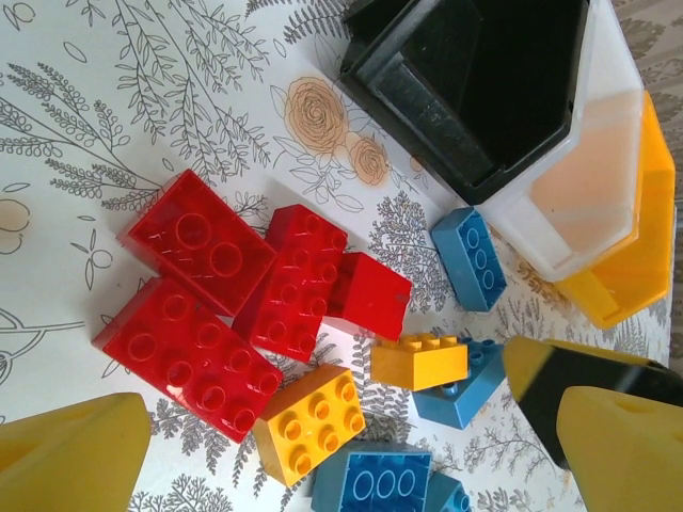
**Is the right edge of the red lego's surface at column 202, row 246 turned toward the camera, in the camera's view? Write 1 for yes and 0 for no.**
0

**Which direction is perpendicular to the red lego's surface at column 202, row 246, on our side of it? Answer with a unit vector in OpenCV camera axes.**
[0.64, -0.01, -0.77]

